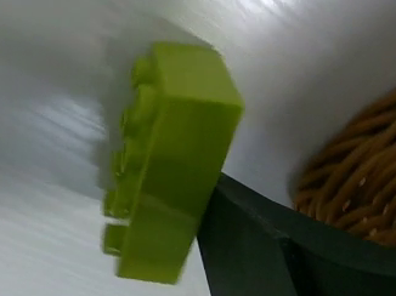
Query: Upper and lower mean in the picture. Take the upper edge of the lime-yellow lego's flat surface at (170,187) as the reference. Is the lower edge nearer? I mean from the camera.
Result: nope
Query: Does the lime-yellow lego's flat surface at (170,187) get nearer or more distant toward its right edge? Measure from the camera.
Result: more distant
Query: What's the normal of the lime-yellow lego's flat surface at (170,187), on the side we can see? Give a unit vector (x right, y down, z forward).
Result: (0.17, 0.61, -0.77)
